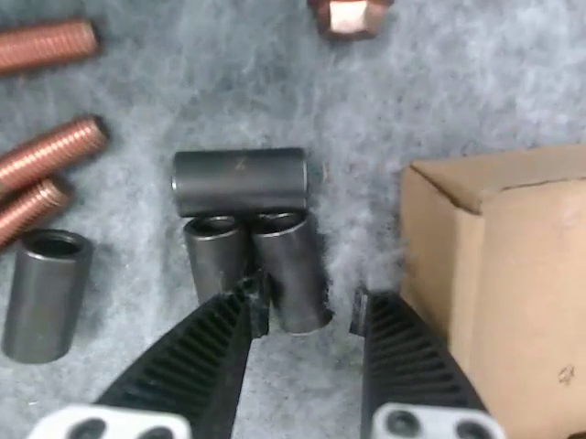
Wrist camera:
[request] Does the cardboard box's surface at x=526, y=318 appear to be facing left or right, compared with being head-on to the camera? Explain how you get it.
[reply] Normal (right, down, forward): x=0.12, y=0.32, z=-0.94
Result: right
